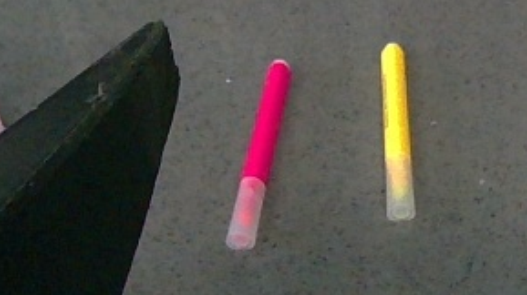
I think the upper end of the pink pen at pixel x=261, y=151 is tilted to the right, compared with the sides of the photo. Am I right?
yes
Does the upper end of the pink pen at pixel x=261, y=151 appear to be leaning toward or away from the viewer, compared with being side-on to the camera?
away from the viewer
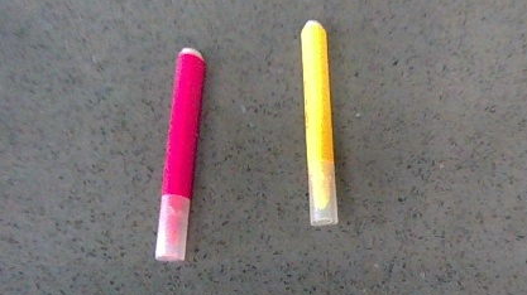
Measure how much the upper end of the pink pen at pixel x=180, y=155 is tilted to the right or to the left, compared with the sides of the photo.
to the right by 6°
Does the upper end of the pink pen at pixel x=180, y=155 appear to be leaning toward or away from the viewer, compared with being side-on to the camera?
away from the viewer
